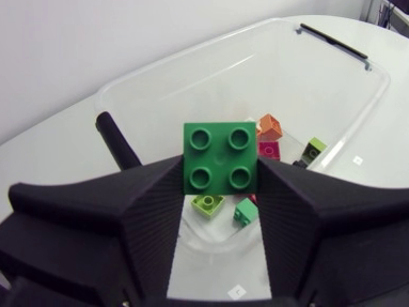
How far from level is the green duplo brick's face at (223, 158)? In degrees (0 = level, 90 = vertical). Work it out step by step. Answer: Normal (right, down, forward): [-0.05, -0.15, -0.99]
Up: [-0.04, -0.58, -0.82]
Result: 26°
